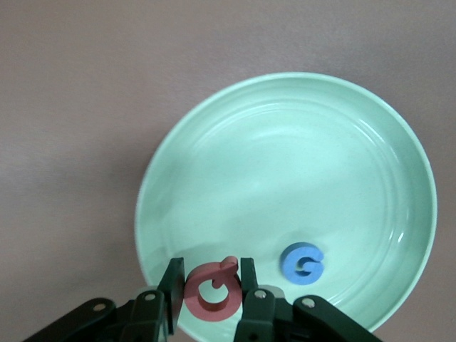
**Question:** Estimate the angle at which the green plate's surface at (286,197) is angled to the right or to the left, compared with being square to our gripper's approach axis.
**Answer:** 2 degrees to the right

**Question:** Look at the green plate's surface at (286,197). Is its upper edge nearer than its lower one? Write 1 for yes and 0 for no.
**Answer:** 1

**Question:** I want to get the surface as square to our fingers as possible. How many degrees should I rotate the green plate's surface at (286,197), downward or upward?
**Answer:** turn it 4 degrees upward

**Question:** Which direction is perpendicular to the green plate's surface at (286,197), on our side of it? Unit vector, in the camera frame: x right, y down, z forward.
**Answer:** [0.04, 0.17, -0.98]

